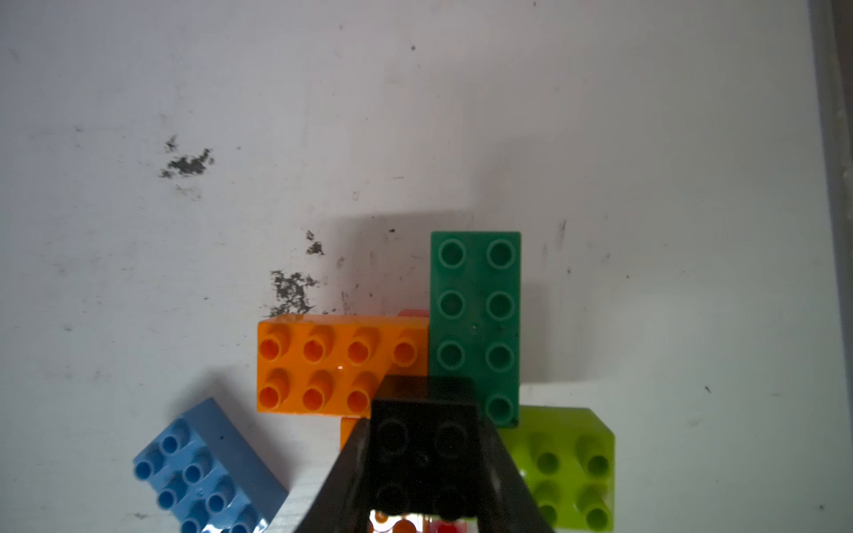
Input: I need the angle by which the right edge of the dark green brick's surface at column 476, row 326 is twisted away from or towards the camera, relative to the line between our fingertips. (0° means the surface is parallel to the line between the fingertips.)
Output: 2° towards the camera
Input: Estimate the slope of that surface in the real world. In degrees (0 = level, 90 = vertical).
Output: 1°
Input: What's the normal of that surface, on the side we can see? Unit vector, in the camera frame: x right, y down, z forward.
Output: x=-0.02, y=-0.03, z=-1.00
